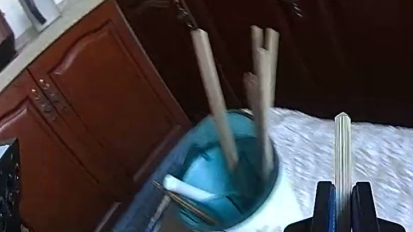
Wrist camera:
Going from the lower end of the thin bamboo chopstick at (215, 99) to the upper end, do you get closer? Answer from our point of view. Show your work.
Ends: upper (198, 29); lower (236, 170)
Axis, lower to upper (right, down, forward): x=-0.27, y=-0.94, z=-0.21
Result: yes

